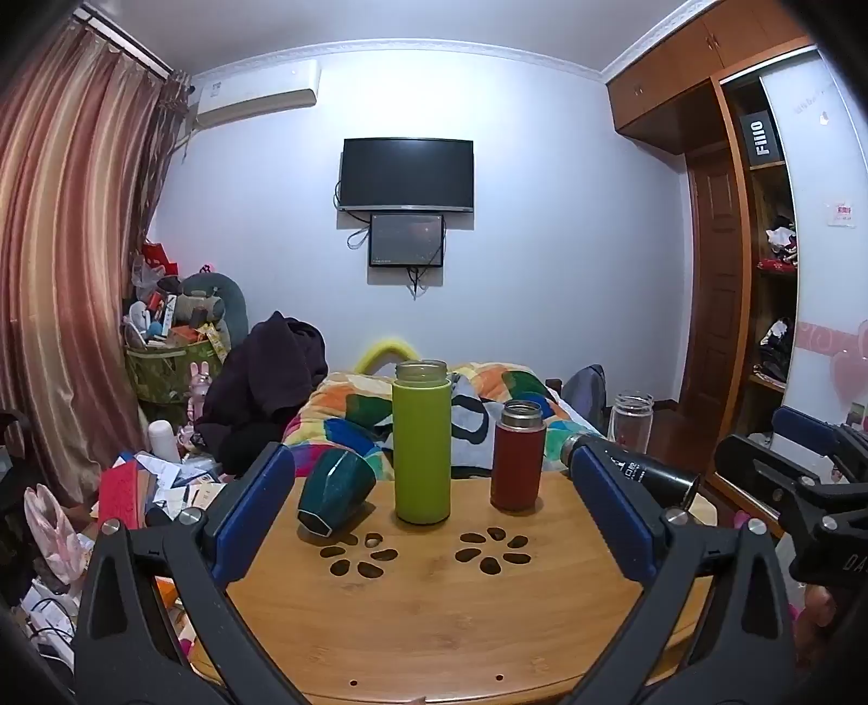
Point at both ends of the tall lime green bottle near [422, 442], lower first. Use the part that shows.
[422, 524] and [422, 360]
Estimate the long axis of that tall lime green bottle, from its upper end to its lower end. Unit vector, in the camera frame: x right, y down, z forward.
(-0.01, 0.99, 0.11)
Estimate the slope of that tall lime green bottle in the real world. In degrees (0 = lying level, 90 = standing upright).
89°
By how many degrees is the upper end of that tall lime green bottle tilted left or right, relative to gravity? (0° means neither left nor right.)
0°
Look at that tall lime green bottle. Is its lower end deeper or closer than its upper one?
deeper
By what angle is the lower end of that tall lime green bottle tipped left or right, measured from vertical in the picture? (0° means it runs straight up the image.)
0°
